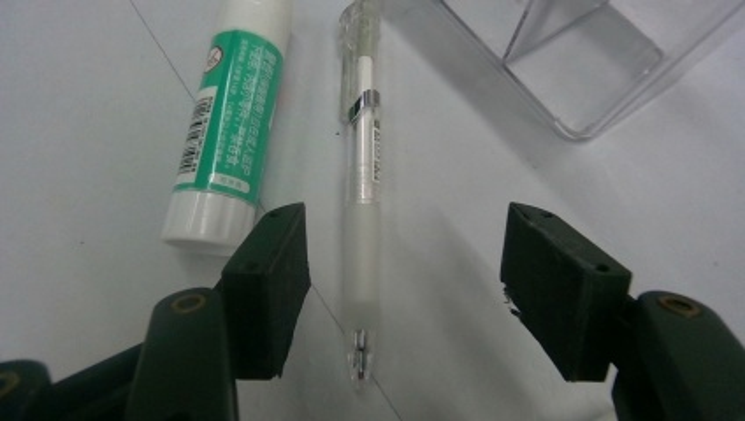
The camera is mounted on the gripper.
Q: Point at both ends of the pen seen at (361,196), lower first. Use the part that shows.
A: (362,386) and (360,0)
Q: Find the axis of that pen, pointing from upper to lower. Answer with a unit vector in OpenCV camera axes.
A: [0.01, 0.98, -0.20]
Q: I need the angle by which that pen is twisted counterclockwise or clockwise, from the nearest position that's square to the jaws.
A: 1° CCW.
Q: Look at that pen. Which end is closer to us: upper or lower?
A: Lower.
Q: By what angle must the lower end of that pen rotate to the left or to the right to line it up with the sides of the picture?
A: 0°.
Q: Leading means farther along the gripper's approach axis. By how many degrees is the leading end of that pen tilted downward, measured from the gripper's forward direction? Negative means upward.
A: -60
